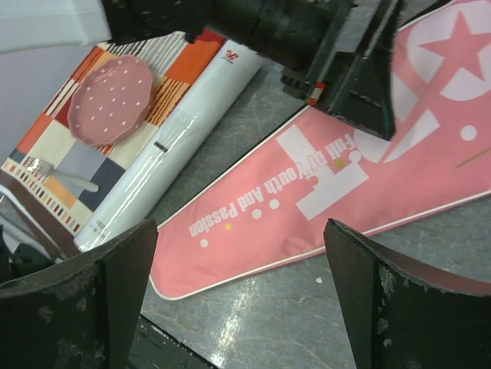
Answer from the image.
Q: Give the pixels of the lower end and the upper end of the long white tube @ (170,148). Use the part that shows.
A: (88,255) and (249,45)
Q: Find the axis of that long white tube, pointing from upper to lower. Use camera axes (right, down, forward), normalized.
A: [-0.59, 0.80, -0.09]
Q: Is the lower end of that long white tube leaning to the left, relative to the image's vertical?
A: yes
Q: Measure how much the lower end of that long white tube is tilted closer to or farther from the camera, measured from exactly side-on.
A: closer to the camera by 2 degrees
